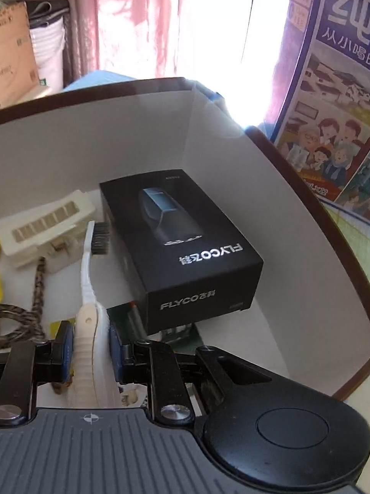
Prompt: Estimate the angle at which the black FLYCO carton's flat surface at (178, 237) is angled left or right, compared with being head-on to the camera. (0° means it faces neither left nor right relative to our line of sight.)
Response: right by 5°

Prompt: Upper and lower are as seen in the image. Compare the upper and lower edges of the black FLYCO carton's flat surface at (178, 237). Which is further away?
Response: the upper edge

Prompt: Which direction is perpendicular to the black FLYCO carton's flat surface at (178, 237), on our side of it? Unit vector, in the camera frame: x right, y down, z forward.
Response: x=0.08, y=-0.72, z=-0.68

